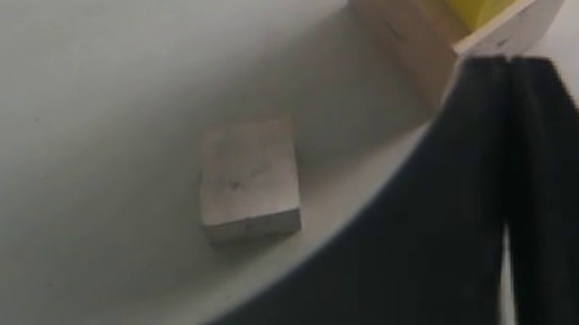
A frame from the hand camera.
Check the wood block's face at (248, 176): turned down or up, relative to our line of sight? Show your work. Normal (right, down, forward): x=-0.06, y=-0.28, z=-0.96
Result: up
